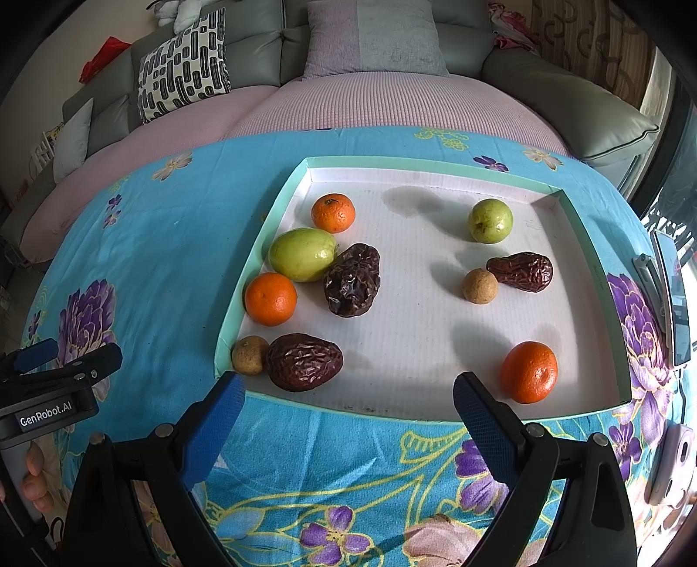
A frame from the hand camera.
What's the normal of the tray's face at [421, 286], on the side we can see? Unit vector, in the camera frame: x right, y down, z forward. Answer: (-0.08, -0.55, -0.83)
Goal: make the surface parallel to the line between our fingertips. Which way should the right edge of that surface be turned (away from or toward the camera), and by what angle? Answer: turn it 5 degrees away from the camera
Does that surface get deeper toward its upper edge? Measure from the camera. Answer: yes
